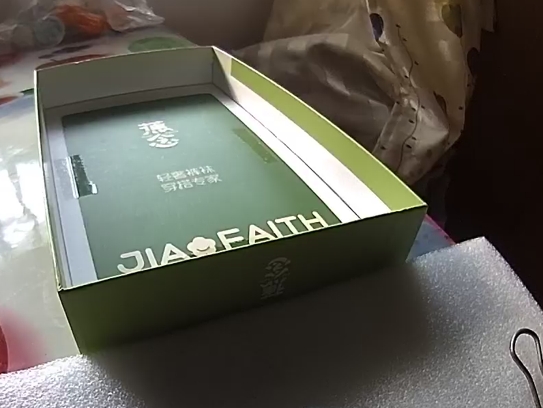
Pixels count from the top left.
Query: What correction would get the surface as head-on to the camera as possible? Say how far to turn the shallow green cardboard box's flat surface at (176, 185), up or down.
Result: turn it down by 57 degrees
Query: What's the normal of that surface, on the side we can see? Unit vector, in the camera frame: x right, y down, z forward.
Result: (0.12, -0.81, -0.57)
